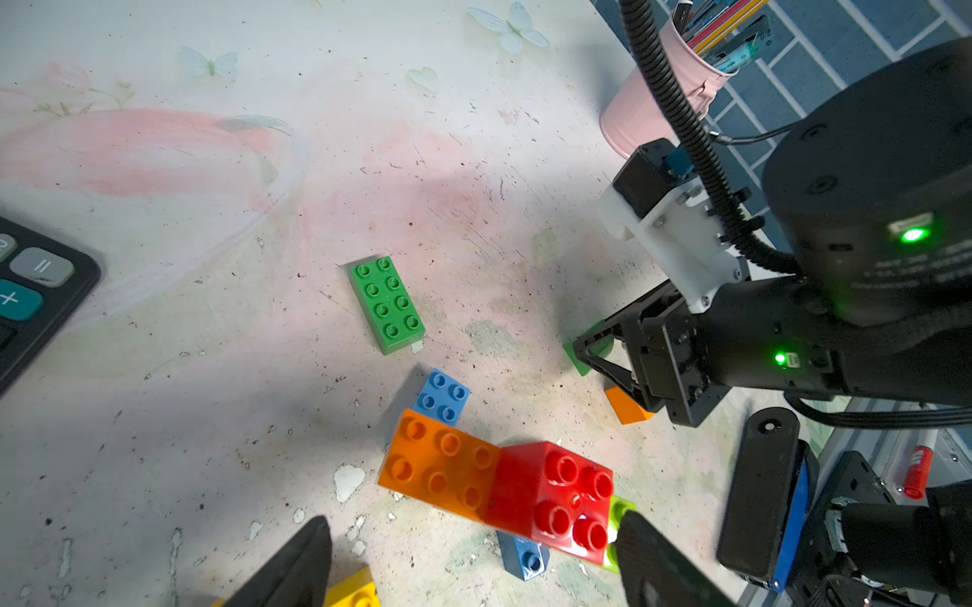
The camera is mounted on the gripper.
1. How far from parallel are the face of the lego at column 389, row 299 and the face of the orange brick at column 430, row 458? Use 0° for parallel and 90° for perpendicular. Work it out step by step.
Normal (right, down, forward): [0.33, -0.40, -0.86]
Other normal: [0.30, -0.38, -0.88]
Result: 2 degrees.
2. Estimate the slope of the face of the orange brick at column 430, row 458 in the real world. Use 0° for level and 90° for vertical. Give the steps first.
Normal (right, down, forward): [0.30, -0.38, -0.88]
Up: [0.35, -0.41, -0.84]
Result: 4 degrees.
